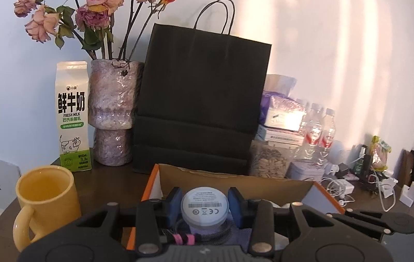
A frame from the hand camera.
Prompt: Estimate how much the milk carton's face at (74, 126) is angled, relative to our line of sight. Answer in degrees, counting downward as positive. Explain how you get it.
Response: Normal (right, down, forward): x=0.68, y=0.30, z=-0.67
Result: 16

